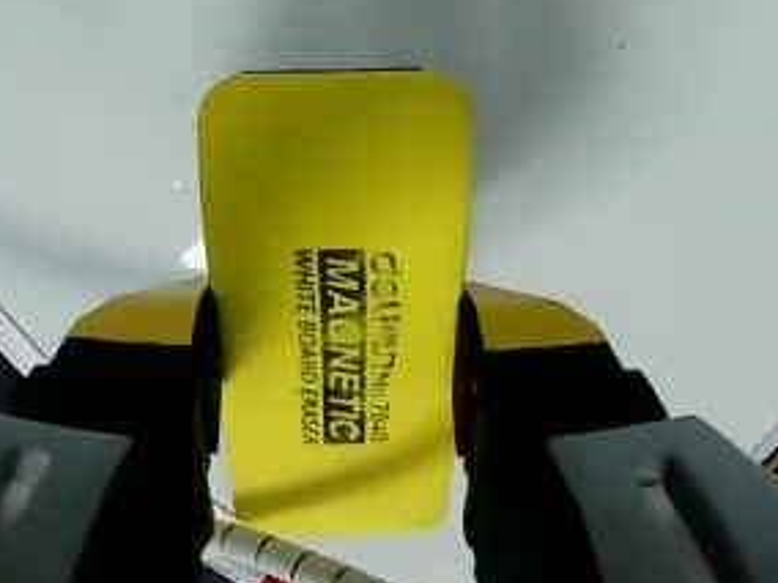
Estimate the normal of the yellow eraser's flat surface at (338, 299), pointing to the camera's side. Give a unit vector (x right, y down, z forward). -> [0.06, 0.39, -0.92]
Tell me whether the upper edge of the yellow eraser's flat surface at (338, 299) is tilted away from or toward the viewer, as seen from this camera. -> toward
